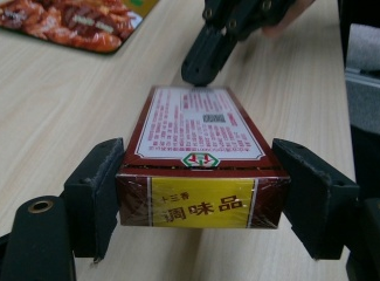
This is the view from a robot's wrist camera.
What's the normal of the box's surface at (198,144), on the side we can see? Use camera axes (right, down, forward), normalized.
(0.03, -0.88, -0.48)
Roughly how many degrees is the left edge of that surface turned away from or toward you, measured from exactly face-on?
5° toward me
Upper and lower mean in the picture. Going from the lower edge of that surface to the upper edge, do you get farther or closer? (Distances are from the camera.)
farther
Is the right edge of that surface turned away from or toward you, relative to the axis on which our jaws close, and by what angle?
0°
